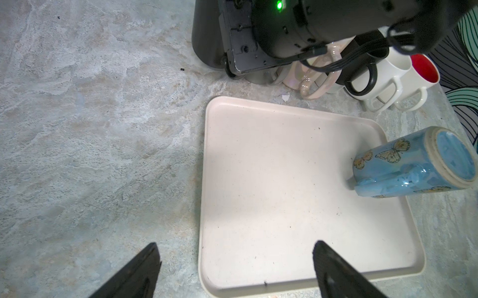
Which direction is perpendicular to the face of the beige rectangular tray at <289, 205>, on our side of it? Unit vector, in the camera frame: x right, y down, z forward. [0.26, -0.35, -0.90]
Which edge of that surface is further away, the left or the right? Right.
